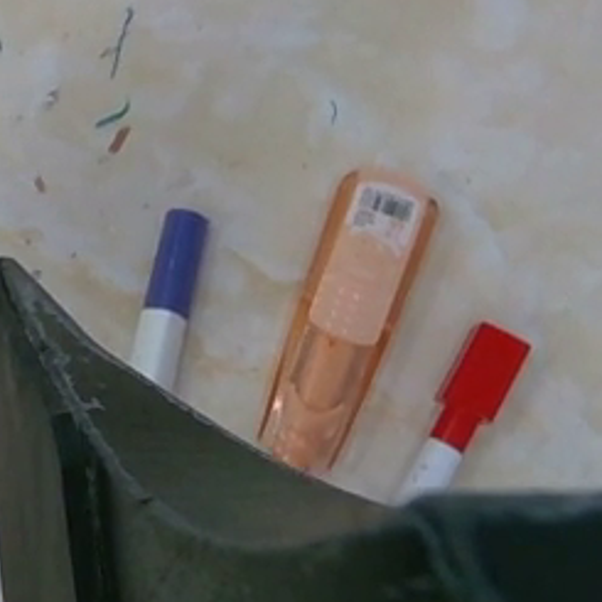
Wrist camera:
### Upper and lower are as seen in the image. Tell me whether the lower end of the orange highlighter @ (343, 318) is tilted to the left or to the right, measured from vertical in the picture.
left

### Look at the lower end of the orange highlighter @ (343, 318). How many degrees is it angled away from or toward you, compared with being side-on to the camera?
toward by 10°

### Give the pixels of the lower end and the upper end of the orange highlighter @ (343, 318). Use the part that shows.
(290, 463) and (396, 174)

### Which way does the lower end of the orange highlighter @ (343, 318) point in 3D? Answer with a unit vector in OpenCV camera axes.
x=-0.35, y=0.92, z=-0.17

